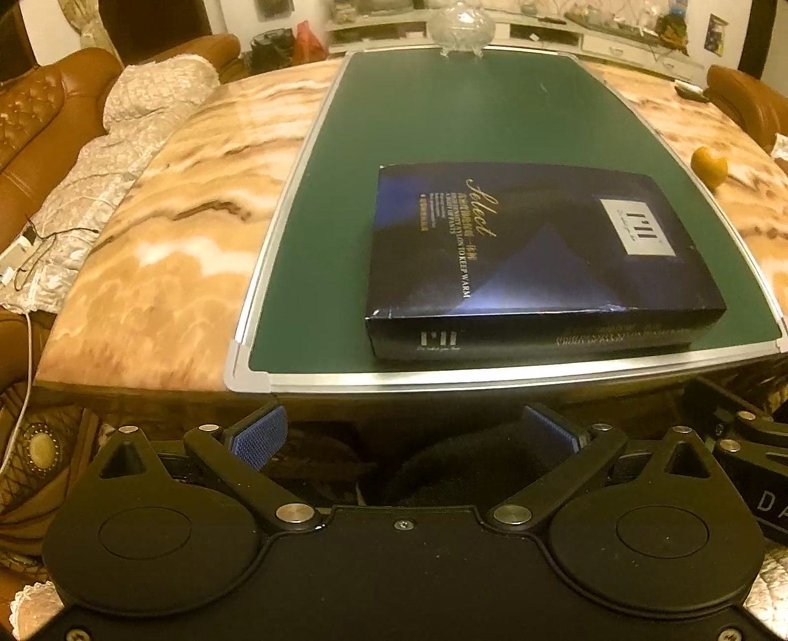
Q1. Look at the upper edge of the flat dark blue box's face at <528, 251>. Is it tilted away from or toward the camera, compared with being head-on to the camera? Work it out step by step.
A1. Normal (right, down, forward): (-0.08, -0.55, -0.83)
Result: Away

